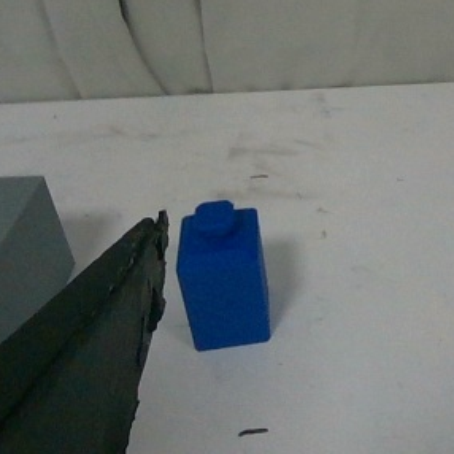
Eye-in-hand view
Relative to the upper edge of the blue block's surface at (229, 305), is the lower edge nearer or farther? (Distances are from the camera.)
farther
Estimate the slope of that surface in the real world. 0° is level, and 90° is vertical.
87°
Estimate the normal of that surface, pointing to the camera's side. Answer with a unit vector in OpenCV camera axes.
(0.03, 0.71, -0.70)
